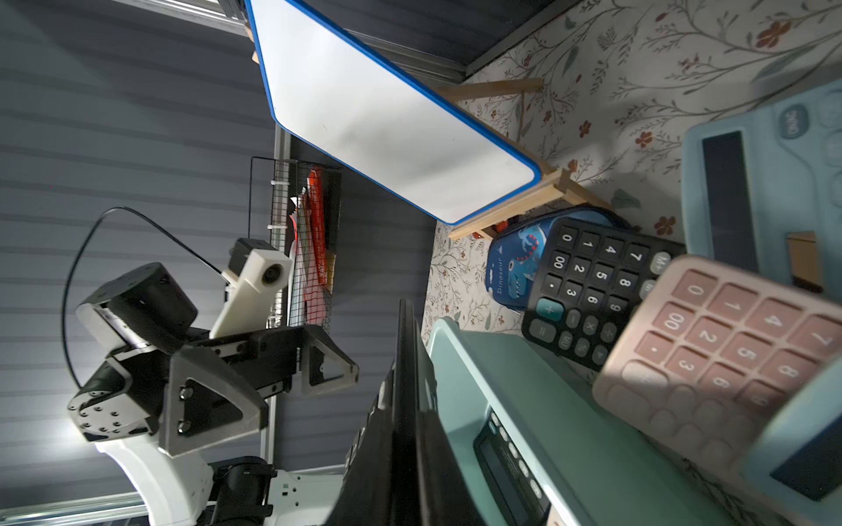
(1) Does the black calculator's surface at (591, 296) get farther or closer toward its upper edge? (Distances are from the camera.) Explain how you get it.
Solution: Normal (right, down, forward): x=-0.52, y=0.17, z=-0.84
Result: Closer
